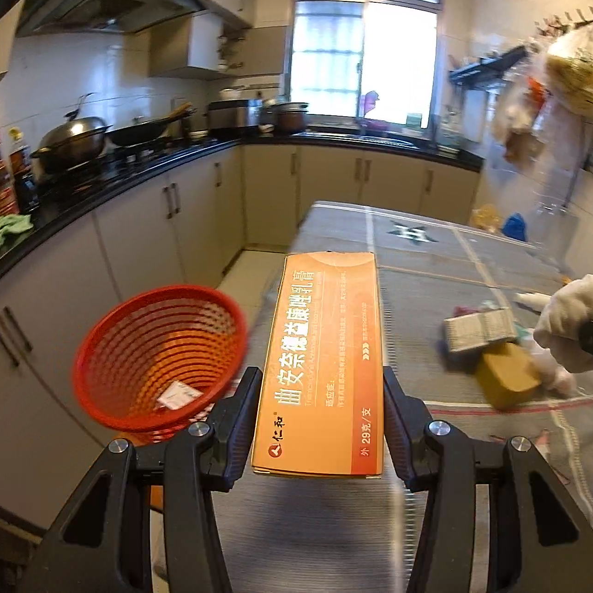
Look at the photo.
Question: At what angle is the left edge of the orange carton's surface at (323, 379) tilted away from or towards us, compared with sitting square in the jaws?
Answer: 0 deg

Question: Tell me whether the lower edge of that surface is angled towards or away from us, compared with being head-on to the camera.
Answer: Towards us

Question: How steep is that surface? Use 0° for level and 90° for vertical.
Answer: 15 deg

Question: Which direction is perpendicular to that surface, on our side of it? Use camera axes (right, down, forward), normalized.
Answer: (-0.05, -0.62, -0.78)

